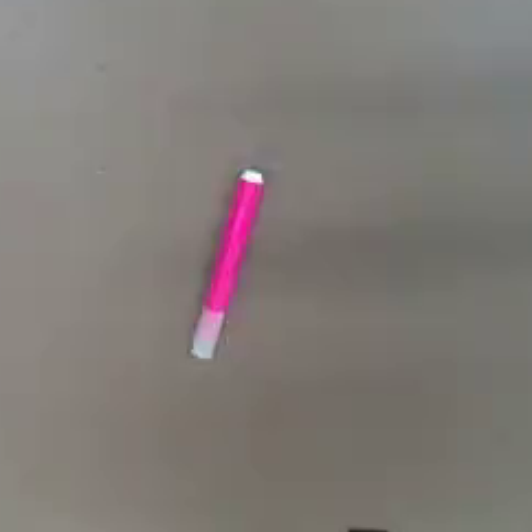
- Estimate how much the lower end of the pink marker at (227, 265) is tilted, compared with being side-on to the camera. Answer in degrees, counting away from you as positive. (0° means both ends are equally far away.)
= 13
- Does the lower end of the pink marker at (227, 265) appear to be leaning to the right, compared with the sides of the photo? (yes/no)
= No.
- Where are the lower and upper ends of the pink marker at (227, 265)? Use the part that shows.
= (199, 358) and (255, 171)
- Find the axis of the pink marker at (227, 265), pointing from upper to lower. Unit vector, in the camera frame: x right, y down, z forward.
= x=-0.29, y=0.94, z=0.20
